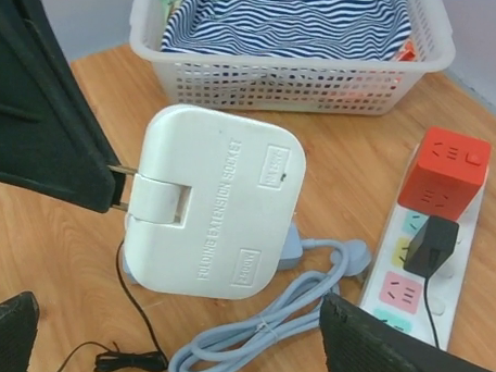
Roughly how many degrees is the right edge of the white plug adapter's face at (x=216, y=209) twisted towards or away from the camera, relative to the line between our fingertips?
8° away

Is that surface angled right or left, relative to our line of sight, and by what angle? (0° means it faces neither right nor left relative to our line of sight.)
10° right

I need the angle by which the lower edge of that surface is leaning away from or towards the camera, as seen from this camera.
15° away

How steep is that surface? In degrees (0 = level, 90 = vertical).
52°

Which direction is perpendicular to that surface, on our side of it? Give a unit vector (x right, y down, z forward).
[0.24, 0.21, -0.95]

